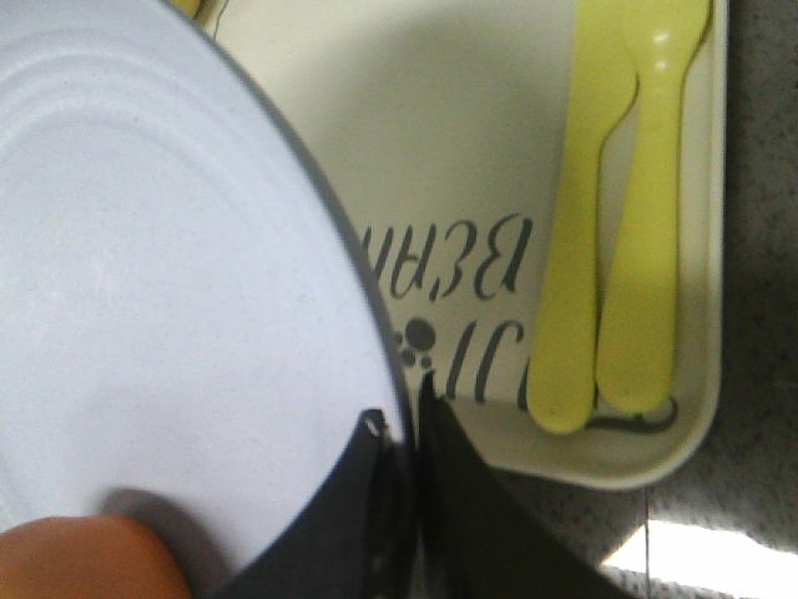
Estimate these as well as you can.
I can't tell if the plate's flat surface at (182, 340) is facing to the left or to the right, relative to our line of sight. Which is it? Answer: left
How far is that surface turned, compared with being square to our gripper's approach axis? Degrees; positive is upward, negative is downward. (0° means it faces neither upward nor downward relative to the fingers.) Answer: 9
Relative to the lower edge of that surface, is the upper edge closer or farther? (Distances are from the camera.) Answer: closer
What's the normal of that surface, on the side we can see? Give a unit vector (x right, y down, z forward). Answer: (-0.47, 0.21, -0.86)
